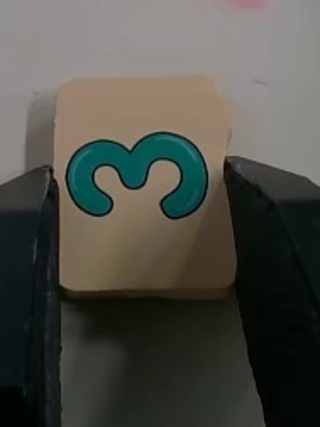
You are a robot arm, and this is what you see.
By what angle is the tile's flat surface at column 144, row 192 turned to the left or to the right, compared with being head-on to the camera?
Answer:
Right by 4°.
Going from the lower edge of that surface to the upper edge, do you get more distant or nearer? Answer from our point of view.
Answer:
More distant.
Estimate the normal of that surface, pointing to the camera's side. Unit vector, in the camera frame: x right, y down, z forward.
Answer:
x=0.09, y=-0.29, z=-0.95
